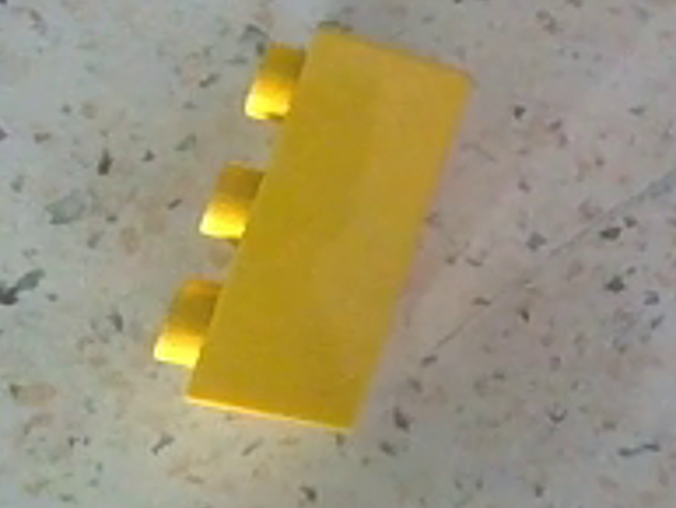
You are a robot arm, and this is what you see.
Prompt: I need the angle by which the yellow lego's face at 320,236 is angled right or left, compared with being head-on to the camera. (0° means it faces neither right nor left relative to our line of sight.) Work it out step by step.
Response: Normal (right, down, forward): x=0.06, y=0.05, z=-1.00
Result: 3 deg right

